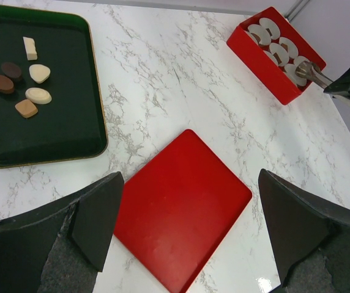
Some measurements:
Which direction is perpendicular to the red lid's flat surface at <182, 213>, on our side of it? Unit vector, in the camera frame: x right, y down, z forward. (0.31, -0.36, -0.88)
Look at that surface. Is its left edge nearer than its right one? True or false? True.
